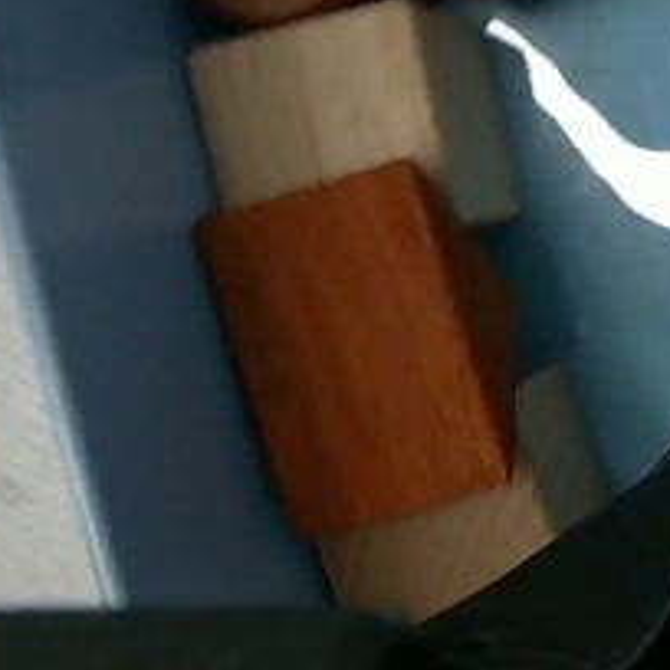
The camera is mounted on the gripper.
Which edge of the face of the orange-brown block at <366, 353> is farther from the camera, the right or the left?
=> left
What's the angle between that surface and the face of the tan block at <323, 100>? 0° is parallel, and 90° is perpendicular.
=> 0 deg
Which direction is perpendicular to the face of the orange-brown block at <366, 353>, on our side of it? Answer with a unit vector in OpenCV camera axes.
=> [-0.36, 0.14, -0.92]
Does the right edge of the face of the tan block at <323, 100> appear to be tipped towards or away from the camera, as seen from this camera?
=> towards
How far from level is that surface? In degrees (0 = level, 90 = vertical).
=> 0 deg
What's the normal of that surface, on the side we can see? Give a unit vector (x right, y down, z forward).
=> [-0.36, 0.14, -0.92]
